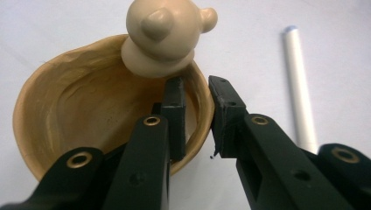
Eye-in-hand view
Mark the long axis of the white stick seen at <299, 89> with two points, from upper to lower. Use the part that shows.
<289, 26> and <308, 152>

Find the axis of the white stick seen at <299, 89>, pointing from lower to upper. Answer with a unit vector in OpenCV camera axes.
x=0.06, y=-0.94, z=0.32

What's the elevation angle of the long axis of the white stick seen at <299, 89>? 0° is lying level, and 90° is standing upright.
0°

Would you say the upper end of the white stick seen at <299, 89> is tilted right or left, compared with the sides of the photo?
left

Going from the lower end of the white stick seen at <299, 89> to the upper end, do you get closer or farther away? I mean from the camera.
farther away

